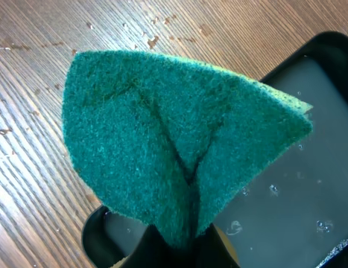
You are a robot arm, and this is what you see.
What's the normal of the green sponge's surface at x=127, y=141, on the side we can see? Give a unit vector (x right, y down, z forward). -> x=-0.28, y=0.11, z=-0.95
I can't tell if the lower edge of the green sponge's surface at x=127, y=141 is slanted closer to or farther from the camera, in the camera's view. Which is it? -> farther from the camera
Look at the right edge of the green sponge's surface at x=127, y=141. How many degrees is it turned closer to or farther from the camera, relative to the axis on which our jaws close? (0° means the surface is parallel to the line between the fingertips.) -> 14 degrees closer to the camera
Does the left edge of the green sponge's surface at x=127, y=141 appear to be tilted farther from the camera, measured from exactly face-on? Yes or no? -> yes
